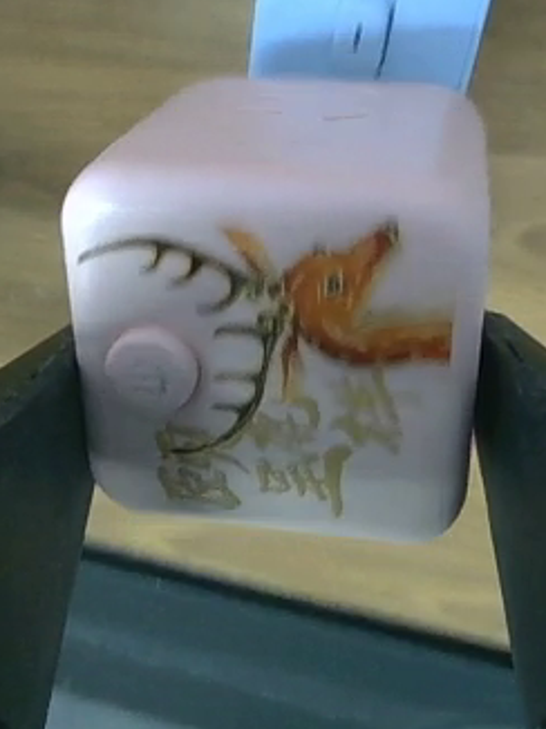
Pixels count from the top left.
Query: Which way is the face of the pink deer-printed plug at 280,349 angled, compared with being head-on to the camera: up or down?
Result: Down.
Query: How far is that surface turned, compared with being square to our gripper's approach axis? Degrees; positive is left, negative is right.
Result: 4
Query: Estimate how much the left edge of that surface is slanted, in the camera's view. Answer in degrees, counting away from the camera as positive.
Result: 8
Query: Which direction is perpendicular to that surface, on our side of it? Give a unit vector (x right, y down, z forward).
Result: (-0.12, 0.57, -0.82)
